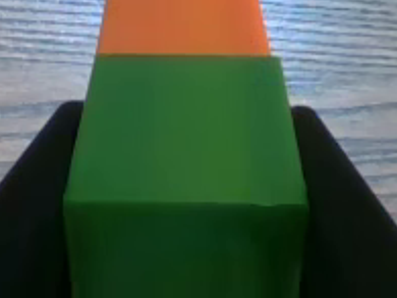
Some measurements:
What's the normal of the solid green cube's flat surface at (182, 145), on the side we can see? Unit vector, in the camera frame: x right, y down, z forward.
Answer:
x=0.01, y=-0.69, z=-0.72
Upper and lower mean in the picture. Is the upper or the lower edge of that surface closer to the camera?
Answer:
Lower
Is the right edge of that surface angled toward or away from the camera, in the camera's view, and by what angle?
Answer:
0°
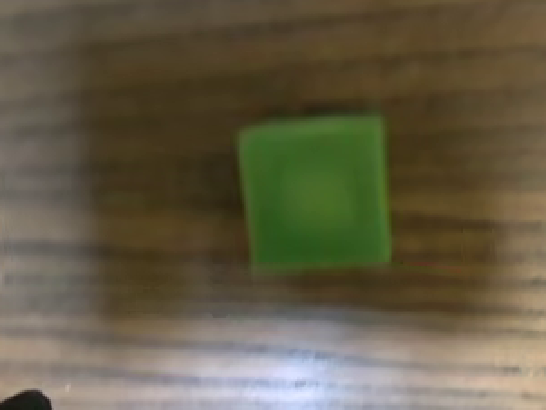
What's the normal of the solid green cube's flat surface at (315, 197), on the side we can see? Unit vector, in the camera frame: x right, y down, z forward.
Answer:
x=-0.14, y=0.19, z=-0.97
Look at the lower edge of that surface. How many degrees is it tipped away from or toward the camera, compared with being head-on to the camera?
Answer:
Away by 10°
